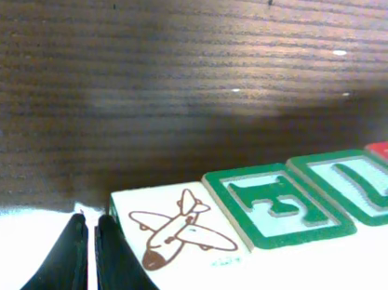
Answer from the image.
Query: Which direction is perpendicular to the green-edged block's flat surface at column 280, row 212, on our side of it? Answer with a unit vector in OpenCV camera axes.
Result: [0.21, -0.72, -0.66]
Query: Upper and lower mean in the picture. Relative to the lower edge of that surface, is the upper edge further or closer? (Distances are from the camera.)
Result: further
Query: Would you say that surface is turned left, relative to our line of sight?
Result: no
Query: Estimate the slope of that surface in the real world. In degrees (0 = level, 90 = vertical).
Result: 68 degrees
